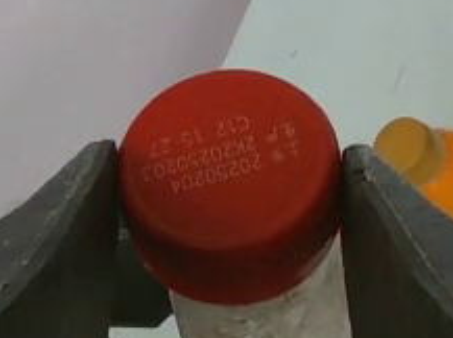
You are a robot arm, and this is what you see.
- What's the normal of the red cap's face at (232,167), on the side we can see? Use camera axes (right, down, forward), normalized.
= x=-0.08, y=-0.43, z=-0.90
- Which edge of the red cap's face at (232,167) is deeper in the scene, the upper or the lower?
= Upper.
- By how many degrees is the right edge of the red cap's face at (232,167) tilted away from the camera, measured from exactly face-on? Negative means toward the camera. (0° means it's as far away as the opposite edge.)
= -5
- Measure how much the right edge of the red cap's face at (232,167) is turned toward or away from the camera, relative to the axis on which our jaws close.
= Toward by 4°.
